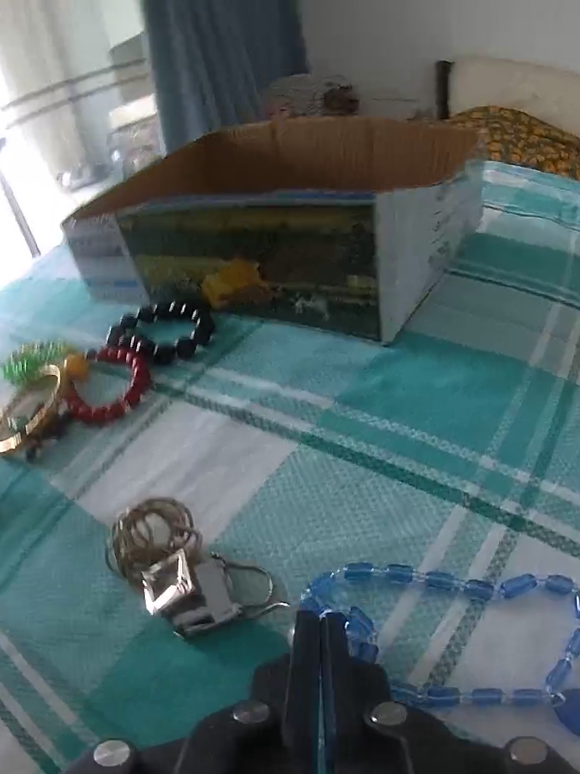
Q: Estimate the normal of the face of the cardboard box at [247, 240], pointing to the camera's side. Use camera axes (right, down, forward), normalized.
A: x=-0.51, y=0.64, z=-0.57
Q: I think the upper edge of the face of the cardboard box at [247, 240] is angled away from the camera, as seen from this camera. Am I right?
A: No.
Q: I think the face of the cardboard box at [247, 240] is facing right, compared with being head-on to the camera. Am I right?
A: No.
